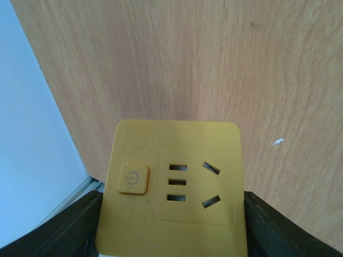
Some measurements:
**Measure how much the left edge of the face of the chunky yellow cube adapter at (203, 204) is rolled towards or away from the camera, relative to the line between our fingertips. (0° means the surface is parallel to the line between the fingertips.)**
3 degrees away

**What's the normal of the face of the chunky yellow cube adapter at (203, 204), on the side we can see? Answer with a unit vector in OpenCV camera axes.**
[-0.05, -0.41, -0.91]

